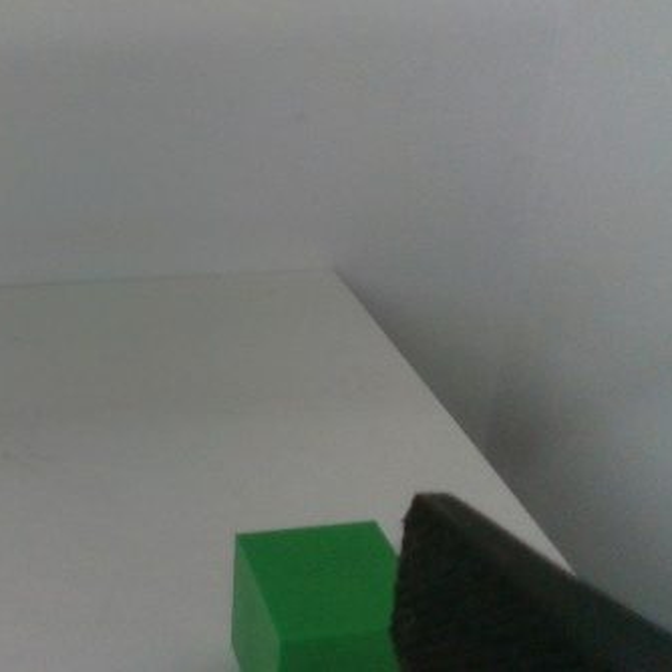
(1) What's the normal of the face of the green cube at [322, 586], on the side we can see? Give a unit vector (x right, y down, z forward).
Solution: x=0.06, y=-0.90, z=-0.44
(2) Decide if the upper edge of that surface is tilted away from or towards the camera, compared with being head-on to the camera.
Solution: away
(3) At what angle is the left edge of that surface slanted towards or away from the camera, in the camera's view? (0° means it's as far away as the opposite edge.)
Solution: towards by 7 degrees
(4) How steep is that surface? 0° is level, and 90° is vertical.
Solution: 2 degrees
